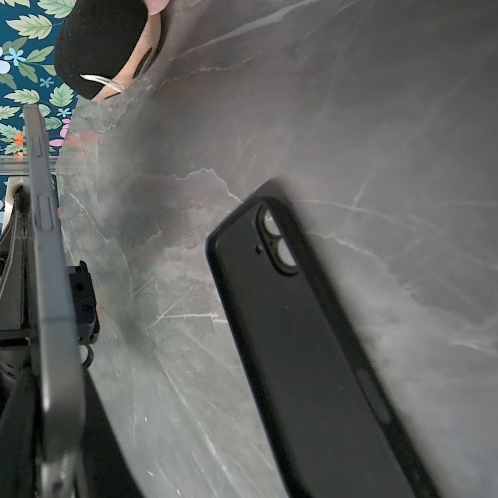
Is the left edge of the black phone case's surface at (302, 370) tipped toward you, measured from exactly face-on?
No.
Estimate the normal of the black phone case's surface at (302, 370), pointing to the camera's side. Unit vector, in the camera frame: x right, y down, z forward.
(-0.76, 0.09, -0.65)
